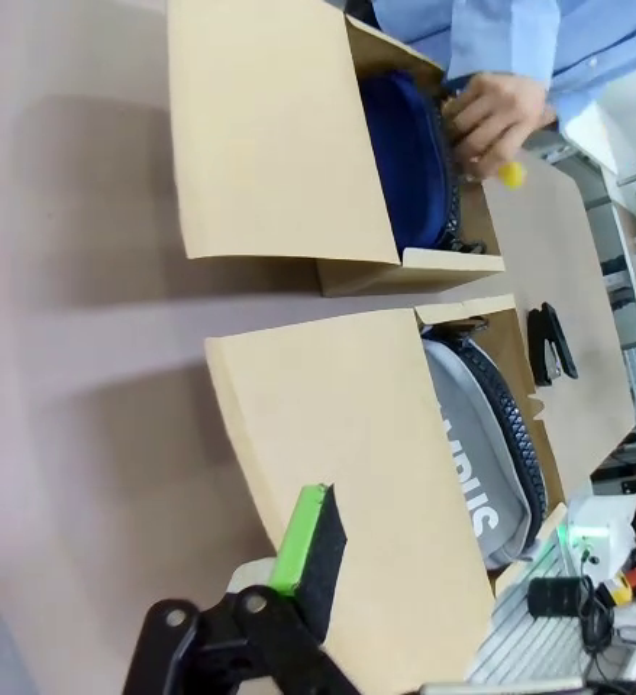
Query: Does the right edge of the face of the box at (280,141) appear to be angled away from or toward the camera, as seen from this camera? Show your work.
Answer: Normal (right, down, forward): [0.74, -0.22, -0.64]
Result: Away from the camera.
